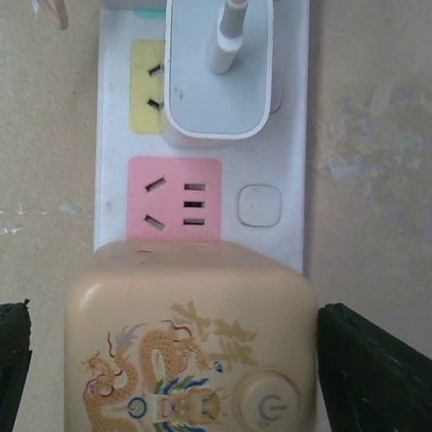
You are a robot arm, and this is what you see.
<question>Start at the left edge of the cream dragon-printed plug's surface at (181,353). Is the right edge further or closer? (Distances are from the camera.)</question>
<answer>Further</answer>
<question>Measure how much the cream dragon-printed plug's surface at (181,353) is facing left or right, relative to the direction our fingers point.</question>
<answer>Right by 8 degrees</answer>
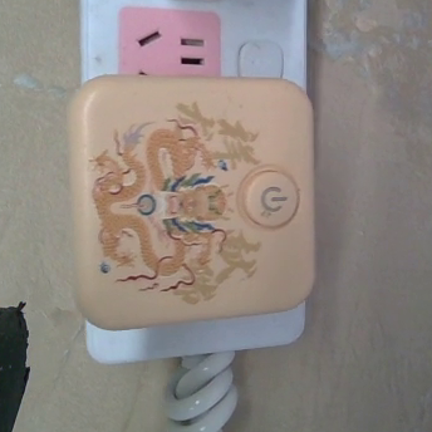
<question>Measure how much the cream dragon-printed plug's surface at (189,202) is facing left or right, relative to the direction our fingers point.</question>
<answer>Right by 20 degrees</answer>
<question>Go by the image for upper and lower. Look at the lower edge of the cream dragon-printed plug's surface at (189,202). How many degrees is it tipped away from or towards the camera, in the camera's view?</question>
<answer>Away from the camera by 5 degrees</answer>
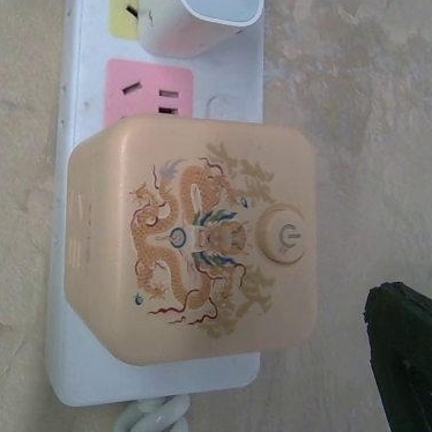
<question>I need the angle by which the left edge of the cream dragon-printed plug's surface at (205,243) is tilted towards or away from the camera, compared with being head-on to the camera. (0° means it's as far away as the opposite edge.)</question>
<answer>Towards the camera by 26 degrees</answer>
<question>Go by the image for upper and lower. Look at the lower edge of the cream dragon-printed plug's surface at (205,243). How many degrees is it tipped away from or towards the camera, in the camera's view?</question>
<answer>Away from the camera by 6 degrees</answer>
